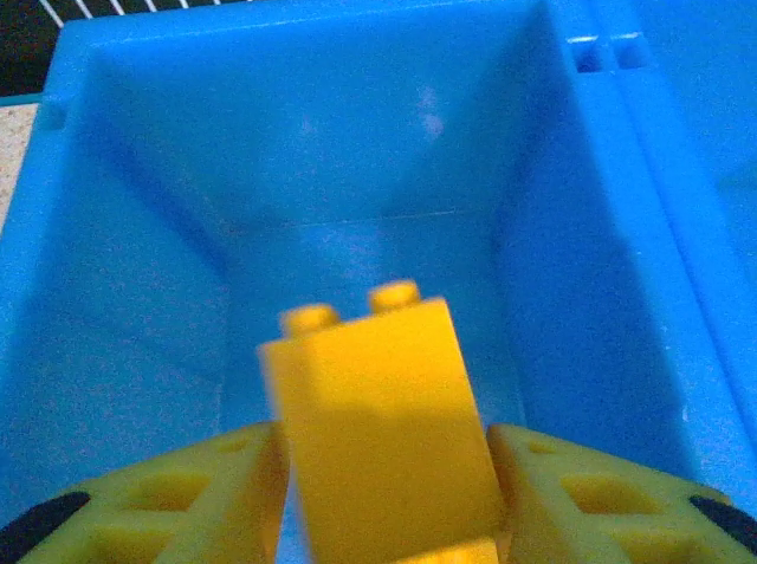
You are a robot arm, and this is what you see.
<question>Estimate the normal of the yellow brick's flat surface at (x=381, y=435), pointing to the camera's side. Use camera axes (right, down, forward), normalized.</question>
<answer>[-0.03, -0.19, -0.98]</answer>
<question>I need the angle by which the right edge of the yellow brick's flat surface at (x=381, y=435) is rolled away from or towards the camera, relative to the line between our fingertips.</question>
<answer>0 degrees</answer>
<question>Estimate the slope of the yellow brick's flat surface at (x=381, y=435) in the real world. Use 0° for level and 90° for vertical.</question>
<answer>12 degrees</answer>
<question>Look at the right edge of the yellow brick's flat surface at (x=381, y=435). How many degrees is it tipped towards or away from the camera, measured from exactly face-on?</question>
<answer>Towards by 1 degree</answer>
